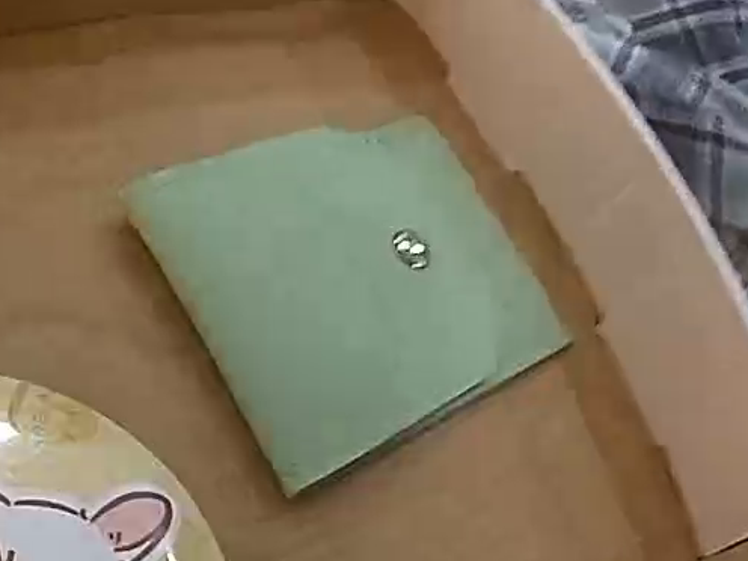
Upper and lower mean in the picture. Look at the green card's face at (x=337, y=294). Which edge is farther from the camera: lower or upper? Upper.
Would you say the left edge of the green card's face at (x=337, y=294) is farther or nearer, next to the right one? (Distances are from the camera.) Nearer.
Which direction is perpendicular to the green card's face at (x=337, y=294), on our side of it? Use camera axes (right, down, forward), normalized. [0.49, -0.48, -0.73]
